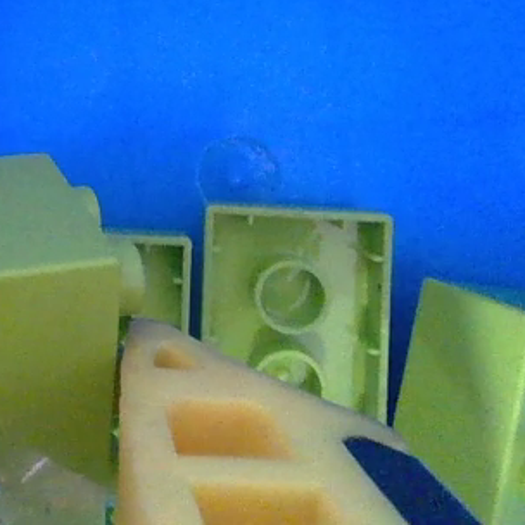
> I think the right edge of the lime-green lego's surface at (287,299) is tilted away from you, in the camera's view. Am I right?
Yes.
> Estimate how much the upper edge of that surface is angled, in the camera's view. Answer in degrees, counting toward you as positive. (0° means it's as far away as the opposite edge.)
10
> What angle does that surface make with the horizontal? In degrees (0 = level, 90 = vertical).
3°.
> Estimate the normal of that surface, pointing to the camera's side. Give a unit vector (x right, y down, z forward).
[0.19, 0.13, -0.97]
